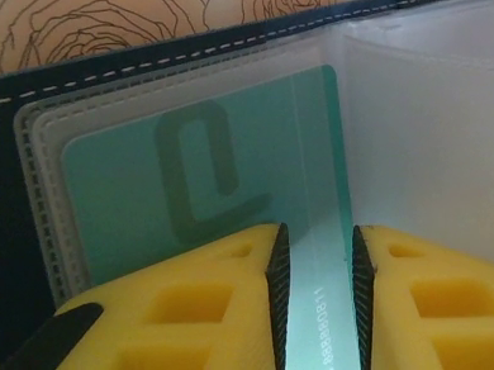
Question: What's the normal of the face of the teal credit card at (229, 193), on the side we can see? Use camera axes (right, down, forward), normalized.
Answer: [0.56, 0.26, -0.79]

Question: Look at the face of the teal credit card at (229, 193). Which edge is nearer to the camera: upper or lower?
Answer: upper

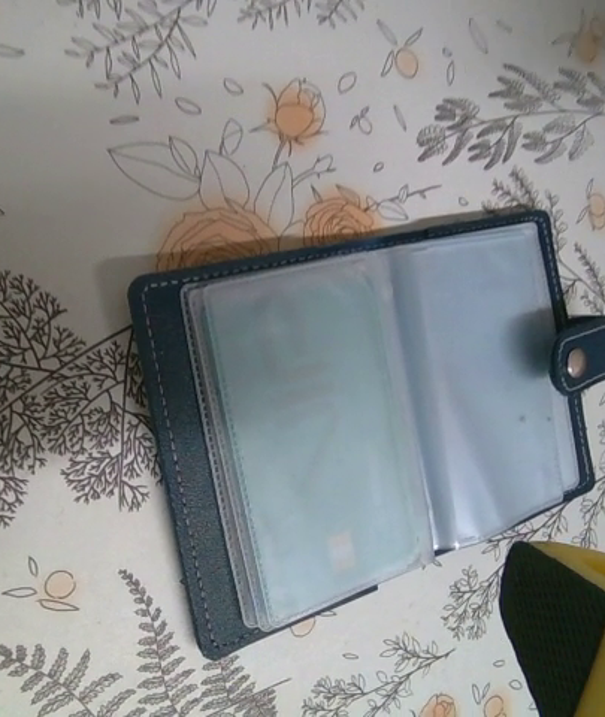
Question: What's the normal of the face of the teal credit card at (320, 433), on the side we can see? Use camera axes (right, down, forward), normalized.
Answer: [0.53, -0.01, -0.85]

